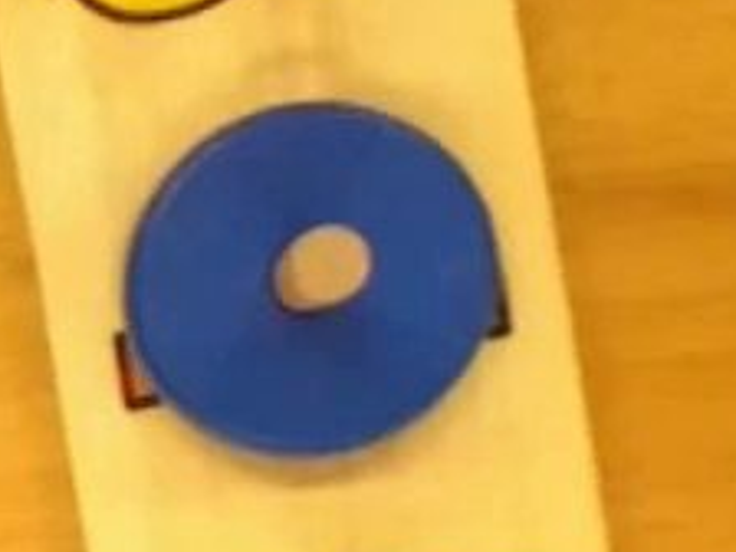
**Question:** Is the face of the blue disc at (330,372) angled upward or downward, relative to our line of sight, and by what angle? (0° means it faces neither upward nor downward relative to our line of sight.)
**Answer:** 0 deg

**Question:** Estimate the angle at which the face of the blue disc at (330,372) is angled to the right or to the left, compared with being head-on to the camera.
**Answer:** to the right by 5 deg

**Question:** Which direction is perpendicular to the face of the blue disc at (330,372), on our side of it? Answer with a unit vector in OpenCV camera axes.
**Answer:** [0.10, -0.04, -0.99]

